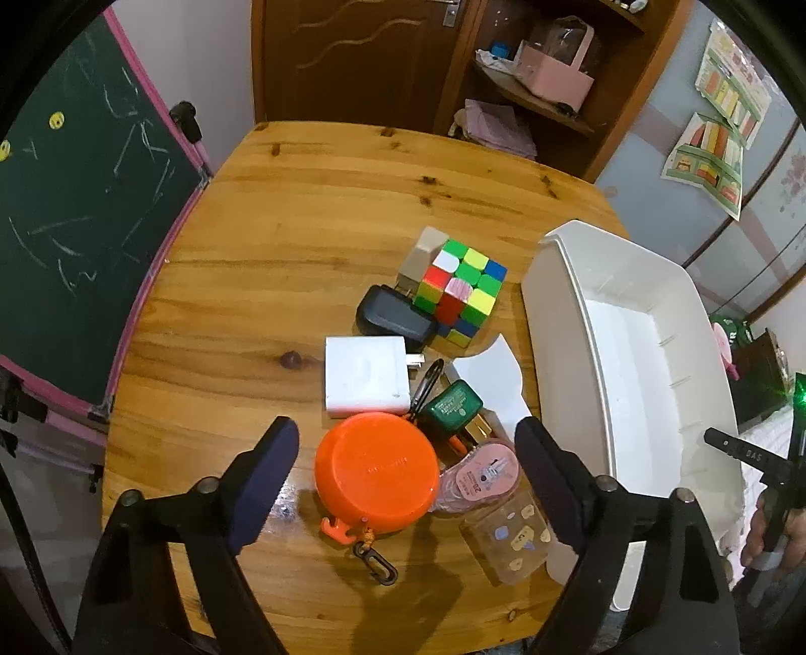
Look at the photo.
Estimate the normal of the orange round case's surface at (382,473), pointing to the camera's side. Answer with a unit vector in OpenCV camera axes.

[0.30, -0.59, -0.75]

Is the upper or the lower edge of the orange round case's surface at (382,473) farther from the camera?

The upper edge.

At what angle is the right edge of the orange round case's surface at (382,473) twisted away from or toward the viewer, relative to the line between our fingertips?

17 degrees away from the viewer.

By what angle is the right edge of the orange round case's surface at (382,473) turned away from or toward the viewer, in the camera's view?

14 degrees away from the viewer.

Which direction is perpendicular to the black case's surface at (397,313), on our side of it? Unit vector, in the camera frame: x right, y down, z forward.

[0.17, -0.40, -0.90]

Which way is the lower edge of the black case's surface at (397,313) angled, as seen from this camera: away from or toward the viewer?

Toward the viewer.

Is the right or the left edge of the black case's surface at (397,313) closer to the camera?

The left edge.

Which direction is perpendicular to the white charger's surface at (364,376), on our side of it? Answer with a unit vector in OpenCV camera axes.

[0.17, -0.47, -0.87]

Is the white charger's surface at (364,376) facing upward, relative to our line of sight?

Yep.

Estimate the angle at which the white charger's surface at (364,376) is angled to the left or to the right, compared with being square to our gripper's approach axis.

12 degrees to the right.

